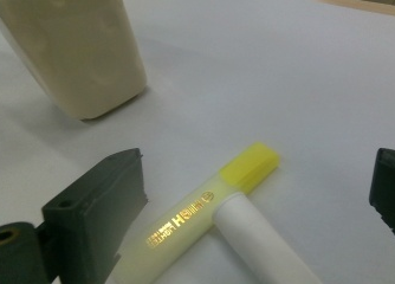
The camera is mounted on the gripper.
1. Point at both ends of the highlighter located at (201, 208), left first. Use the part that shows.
(116, 282) and (271, 147)
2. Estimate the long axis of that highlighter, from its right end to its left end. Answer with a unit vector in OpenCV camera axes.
[-0.75, 0.54, -0.38]
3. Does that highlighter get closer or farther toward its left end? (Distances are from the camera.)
Closer.
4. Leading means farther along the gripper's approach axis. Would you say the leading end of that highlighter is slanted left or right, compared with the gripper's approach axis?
Right.
